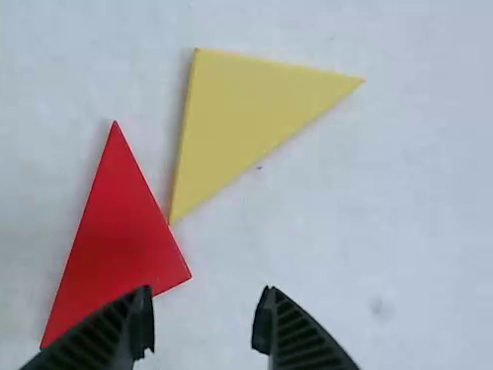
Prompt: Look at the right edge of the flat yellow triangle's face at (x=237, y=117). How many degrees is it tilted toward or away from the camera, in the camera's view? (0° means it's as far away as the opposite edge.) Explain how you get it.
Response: Normal (right, down, forward): (0.19, -0.04, -0.98)
Result: 10 degrees away from the camera

